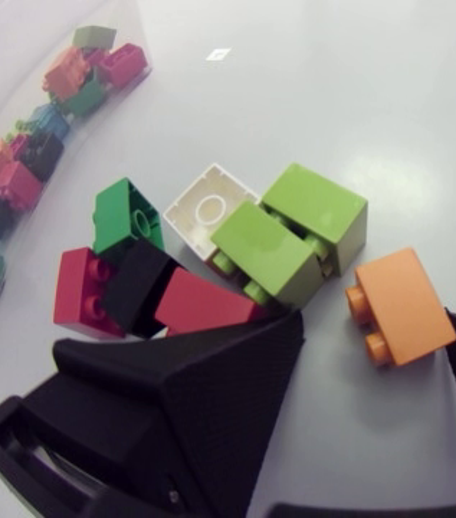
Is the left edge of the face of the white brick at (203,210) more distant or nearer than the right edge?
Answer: More distant.
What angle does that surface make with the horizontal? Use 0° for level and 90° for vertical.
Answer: 2 degrees.
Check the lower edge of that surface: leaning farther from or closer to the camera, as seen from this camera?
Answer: Closer.
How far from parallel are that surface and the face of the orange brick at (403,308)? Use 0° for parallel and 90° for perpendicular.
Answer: 1 degree.
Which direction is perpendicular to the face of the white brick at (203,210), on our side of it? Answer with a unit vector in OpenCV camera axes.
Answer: [-0.34, -0.40, -0.85]
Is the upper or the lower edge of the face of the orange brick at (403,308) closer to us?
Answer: Lower.
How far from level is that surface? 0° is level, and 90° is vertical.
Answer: 1 degree.
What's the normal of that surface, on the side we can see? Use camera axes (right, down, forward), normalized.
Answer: [-0.36, -0.39, -0.85]
